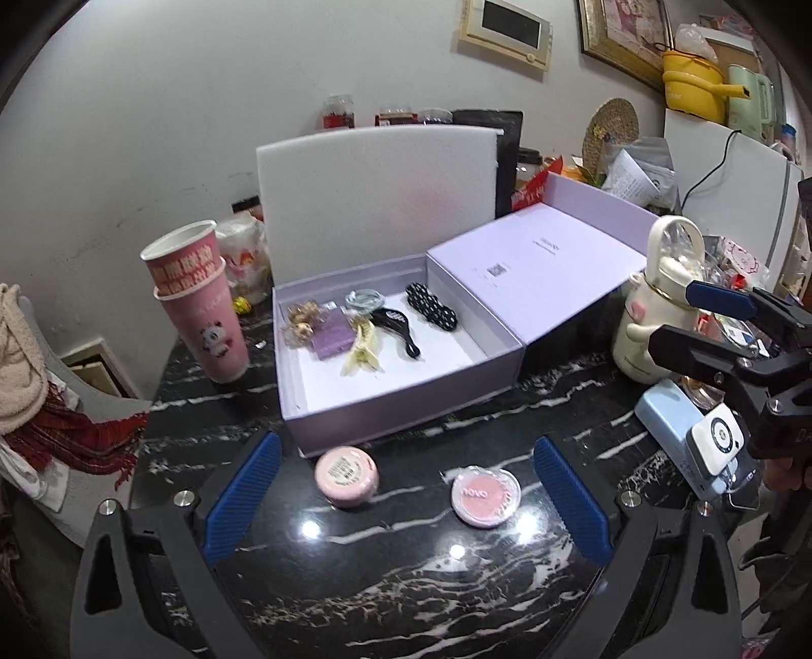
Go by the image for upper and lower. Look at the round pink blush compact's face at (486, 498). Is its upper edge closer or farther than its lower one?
farther
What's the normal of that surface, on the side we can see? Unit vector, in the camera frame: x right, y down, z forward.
x=-0.05, y=-0.78, z=-0.62
